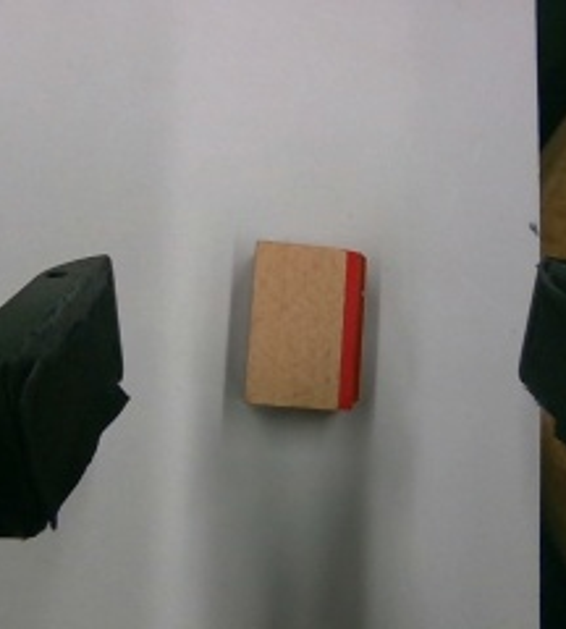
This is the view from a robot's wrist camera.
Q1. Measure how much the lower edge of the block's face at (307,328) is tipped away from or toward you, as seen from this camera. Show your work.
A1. Normal (right, down, forward): x=0.08, y=-0.09, z=-0.99
Result: toward by 4°

